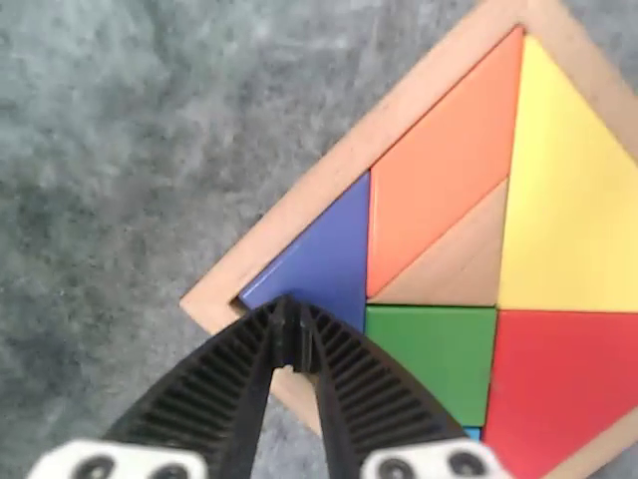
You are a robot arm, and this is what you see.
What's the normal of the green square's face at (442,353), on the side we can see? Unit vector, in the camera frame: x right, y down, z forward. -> x=-0.04, y=0.24, z=-0.97
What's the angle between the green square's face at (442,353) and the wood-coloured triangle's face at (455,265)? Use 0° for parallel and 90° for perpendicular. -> 1 deg
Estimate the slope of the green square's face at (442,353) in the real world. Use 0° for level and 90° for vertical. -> 3 deg
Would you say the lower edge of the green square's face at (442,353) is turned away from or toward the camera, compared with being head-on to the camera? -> Away from the camera
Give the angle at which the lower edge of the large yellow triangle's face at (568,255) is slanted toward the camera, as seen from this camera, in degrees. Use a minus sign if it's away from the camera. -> -13
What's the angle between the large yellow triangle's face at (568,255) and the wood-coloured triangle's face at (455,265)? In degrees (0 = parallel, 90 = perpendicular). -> 3 deg
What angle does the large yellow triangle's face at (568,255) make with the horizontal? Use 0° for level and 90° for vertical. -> 4 deg
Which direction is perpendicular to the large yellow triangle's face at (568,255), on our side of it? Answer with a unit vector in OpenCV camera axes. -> x=-0.02, y=0.18, z=-0.98
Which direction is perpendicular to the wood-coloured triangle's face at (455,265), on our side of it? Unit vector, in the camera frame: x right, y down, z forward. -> x=-0.04, y=0.22, z=-0.98
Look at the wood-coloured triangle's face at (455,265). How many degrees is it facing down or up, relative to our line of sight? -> Down by 16 deg
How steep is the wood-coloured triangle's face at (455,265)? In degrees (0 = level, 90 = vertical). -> 2 deg
